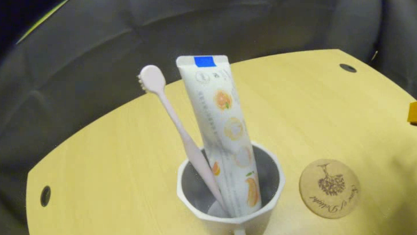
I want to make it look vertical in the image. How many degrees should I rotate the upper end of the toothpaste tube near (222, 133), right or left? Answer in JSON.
{"turn": "right", "degrees": 14}
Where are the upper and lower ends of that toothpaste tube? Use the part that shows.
(203, 51) and (243, 215)
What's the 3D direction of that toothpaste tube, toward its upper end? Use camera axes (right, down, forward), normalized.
x=-0.22, y=-0.98, z=-0.02
